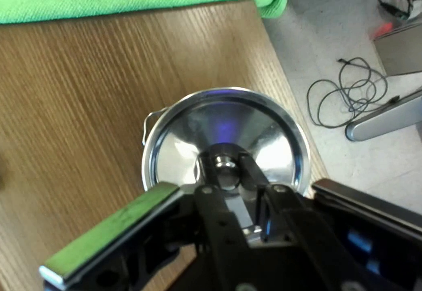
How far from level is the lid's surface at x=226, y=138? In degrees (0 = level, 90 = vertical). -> 6°
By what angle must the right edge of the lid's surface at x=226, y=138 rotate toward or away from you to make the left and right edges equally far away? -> turn it toward me by 6°
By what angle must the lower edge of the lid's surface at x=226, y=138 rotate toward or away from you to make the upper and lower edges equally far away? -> turn it toward me by 7°
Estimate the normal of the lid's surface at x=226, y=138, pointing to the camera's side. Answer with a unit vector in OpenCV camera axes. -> (0.06, 0.15, -0.99)
